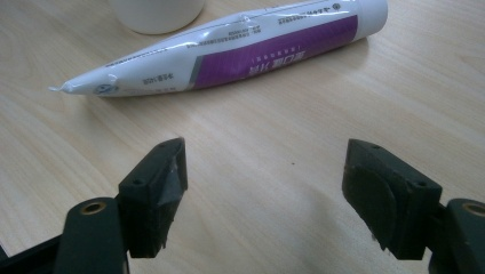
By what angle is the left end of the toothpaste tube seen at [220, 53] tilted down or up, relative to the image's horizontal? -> 15° down.
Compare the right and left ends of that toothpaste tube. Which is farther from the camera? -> Right.
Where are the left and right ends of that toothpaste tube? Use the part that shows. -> [55, 96] and [387, 10]
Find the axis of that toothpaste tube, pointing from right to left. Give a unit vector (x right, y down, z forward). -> [-0.94, 0.30, -0.16]
